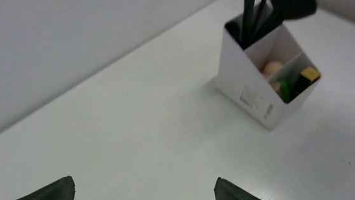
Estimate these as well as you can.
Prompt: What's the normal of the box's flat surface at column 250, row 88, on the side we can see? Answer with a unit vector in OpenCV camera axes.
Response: (-0.76, 0.52, -0.40)

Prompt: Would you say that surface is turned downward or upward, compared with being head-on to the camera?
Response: down

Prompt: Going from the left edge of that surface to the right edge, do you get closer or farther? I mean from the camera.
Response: closer

